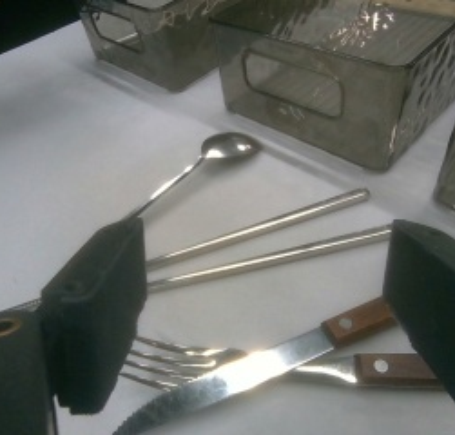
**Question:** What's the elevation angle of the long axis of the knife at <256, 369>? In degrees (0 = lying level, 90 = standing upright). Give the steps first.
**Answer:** Ends: left <114, 430>; right <390, 310>
Axis, right to left (right, down, forward): x=-0.93, y=0.35, z=-0.14
Up: x=-0.13, y=-0.67, z=-0.73
Result: 1°

